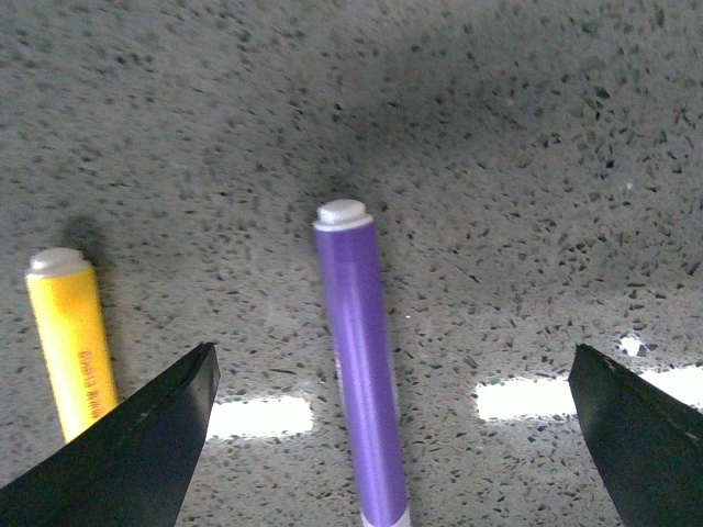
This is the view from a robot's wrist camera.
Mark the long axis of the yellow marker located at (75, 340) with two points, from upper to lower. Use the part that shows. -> (59, 247) and (90, 435)
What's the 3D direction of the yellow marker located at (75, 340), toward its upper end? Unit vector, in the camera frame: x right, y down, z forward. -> (0.00, -0.98, -0.22)
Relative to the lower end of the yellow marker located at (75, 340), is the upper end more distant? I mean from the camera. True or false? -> False
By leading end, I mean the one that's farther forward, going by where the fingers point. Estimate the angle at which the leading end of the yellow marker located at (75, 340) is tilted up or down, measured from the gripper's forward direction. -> 74° up
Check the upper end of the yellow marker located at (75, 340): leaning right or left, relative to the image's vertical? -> Left
